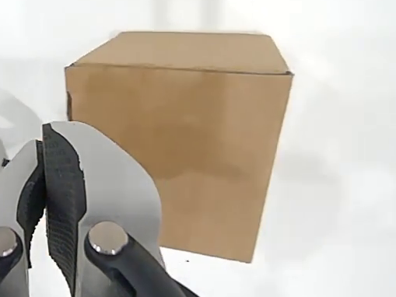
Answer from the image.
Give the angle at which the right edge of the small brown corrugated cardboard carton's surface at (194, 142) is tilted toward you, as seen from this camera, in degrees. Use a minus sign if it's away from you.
5
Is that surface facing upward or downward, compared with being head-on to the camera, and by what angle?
downward by 23°
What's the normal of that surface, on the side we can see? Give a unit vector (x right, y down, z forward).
(-0.08, 0.40, -0.91)
